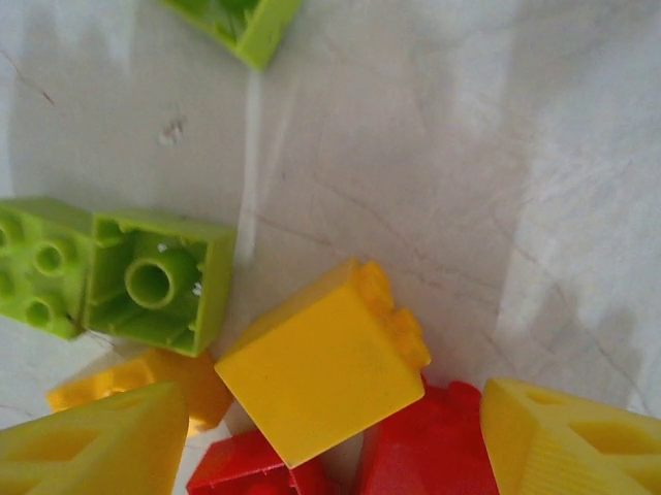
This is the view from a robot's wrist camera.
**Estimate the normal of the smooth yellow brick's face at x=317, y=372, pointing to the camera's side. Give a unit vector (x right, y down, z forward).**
[-0.12, 0.15, -0.98]

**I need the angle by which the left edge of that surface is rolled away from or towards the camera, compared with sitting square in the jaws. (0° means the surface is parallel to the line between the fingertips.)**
Away from the camera by 7 degrees

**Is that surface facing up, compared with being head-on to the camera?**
No

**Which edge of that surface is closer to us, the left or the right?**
The right edge

